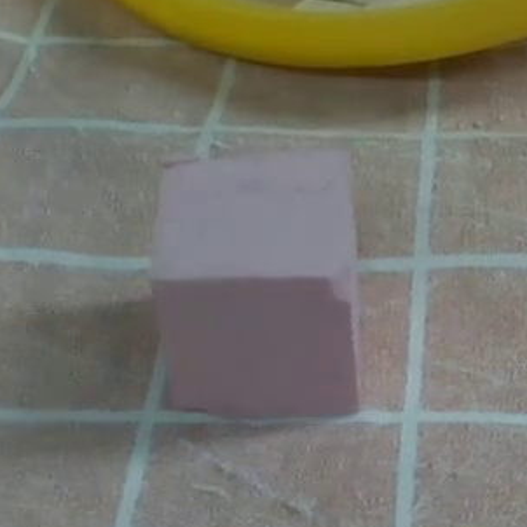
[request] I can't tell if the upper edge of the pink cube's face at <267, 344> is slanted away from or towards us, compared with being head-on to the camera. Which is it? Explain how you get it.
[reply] Normal (right, down, forward): x=-0.08, y=0.67, z=-0.74
Result: Towards
